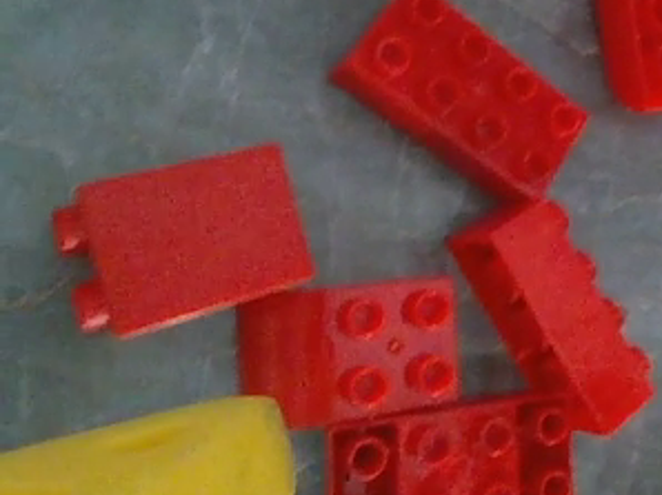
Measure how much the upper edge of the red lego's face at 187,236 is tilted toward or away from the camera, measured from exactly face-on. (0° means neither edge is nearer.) 3° away
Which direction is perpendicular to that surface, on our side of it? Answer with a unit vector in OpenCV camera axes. (0.24, -0.04, -0.97)
